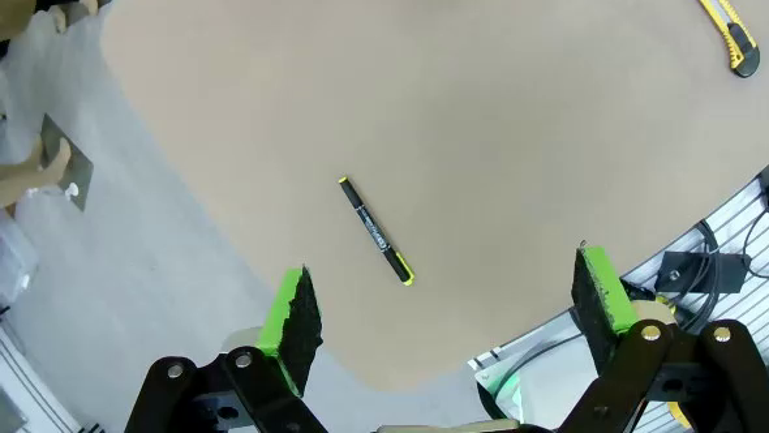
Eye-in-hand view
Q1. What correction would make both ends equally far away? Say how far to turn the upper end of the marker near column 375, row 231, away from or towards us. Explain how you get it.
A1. Ends: upper column 340, row 179; lower column 411, row 283
Axis, lower to upper (right, down, forward): (-0.54, -0.81, -0.23)
Result: Turn it away from us by 14°.

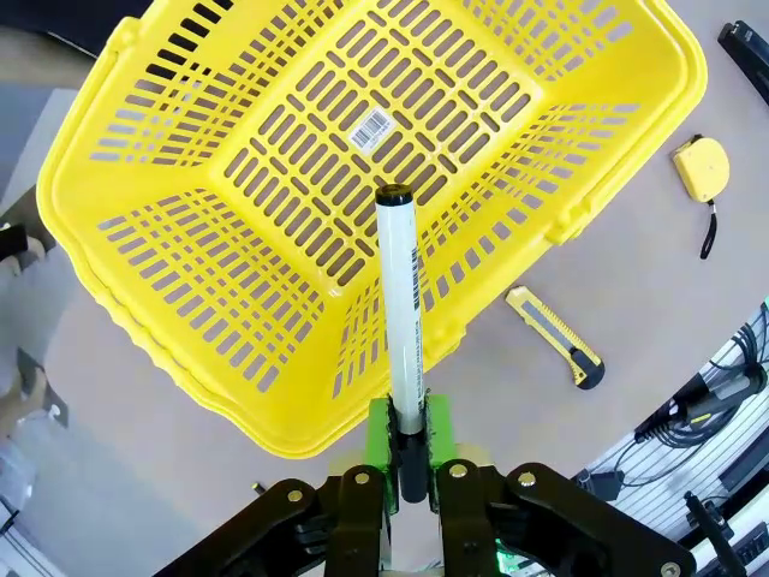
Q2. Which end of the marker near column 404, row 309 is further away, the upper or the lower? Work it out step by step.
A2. Ends: upper column 397, row 184; lower column 409, row 434
Axis, lower to upper (right, down, forward): (-0.07, -0.85, -0.52)
Result: Lower.

